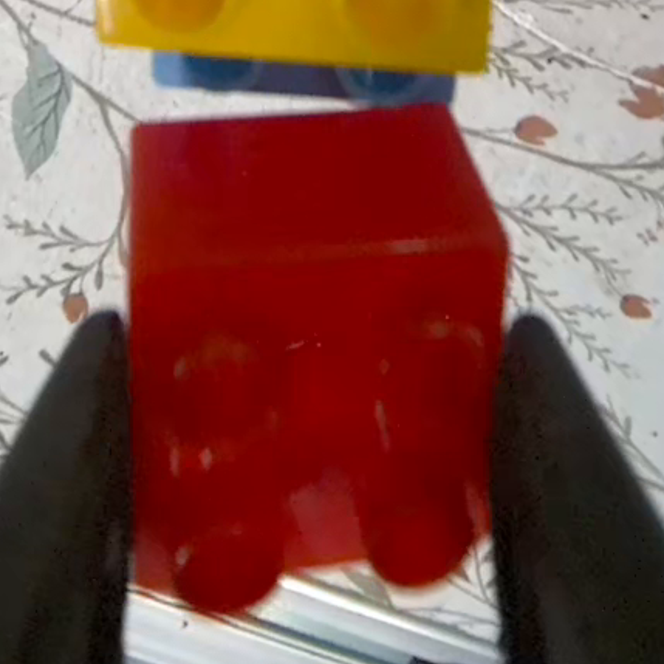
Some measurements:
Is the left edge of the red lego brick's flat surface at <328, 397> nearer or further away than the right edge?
nearer

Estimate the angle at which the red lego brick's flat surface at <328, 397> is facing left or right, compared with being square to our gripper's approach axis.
11 degrees right

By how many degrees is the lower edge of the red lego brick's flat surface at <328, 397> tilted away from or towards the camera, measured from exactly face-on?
37 degrees away

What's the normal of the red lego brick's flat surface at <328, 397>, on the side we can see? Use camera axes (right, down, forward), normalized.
(0.18, 0.55, -0.81)

